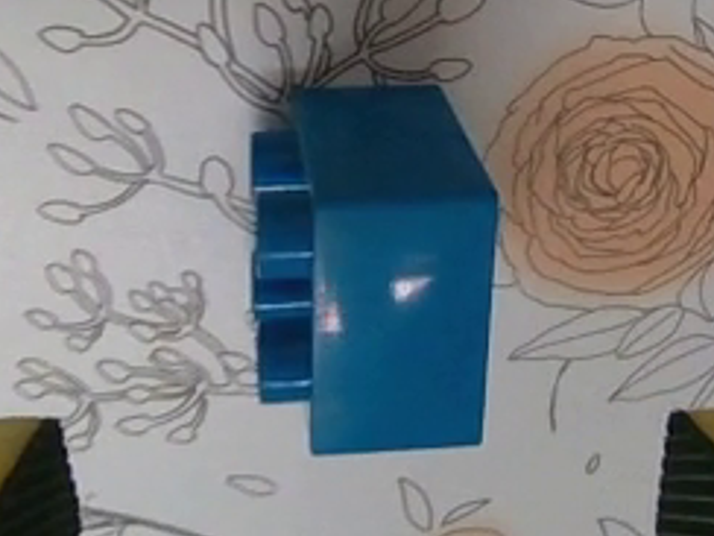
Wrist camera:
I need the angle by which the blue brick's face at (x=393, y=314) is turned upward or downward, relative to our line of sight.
Downward by 32 degrees
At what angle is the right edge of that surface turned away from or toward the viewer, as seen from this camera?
Away from the viewer by 11 degrees
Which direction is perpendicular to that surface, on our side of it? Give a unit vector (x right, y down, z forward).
(0.13, 0.50, -0.86)
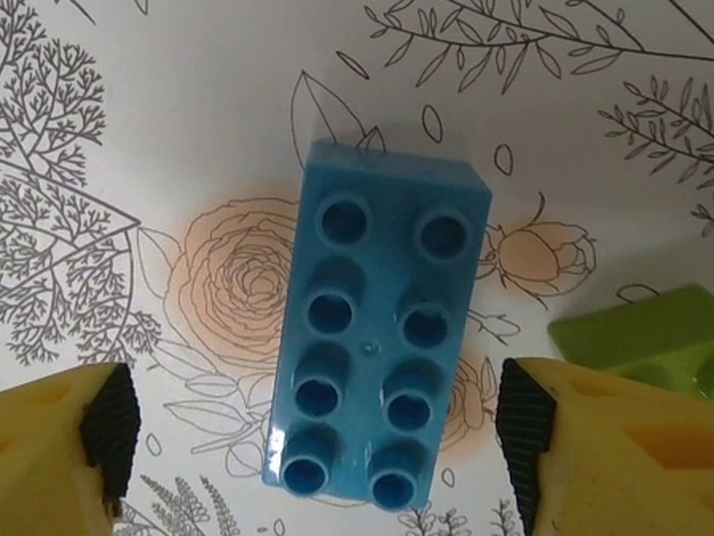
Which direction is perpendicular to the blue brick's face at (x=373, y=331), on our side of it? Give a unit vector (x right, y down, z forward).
(-0.04, 0.39, -0.92)
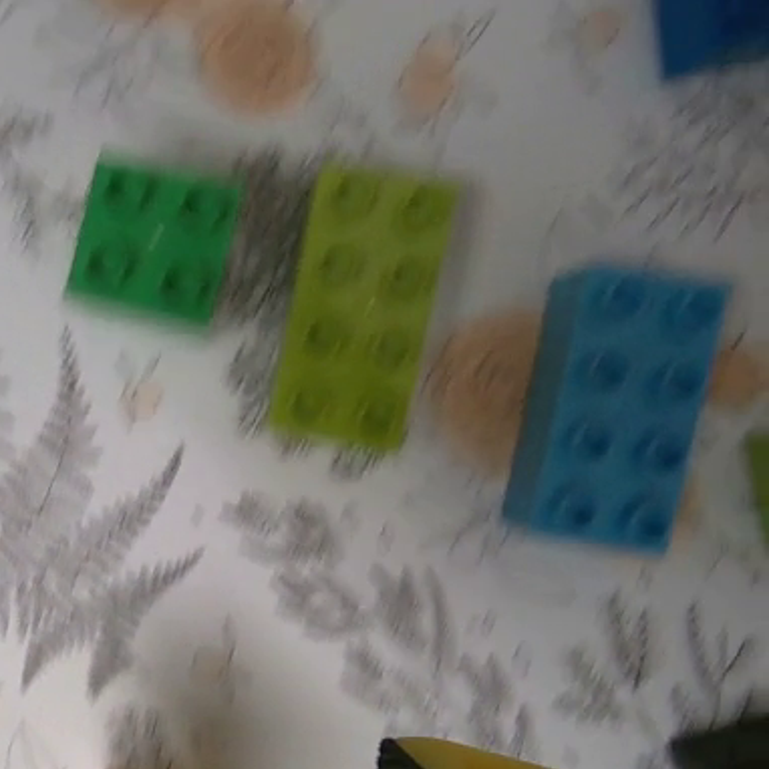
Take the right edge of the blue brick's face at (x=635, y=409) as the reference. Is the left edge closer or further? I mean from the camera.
Closer
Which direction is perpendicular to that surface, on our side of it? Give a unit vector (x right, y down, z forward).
(0.15, -0.03, -0.99)
